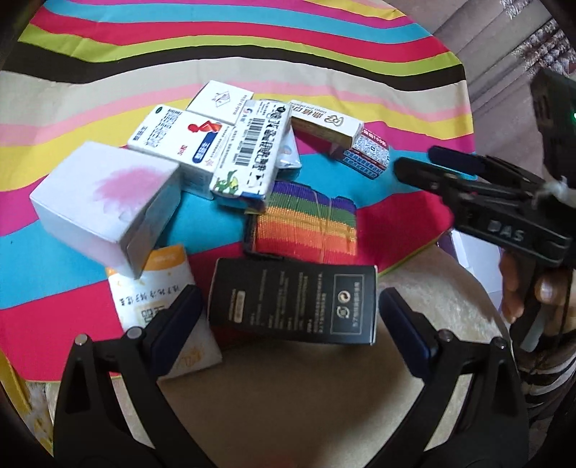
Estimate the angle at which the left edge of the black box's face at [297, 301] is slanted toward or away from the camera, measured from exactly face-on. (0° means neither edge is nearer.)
9° away
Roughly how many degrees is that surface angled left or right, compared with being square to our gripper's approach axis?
15° left
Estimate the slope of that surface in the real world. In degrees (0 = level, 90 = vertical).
32°
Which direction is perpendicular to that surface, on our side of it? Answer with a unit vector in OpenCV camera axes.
x=-0.19, y=-0.40, z=-0.89
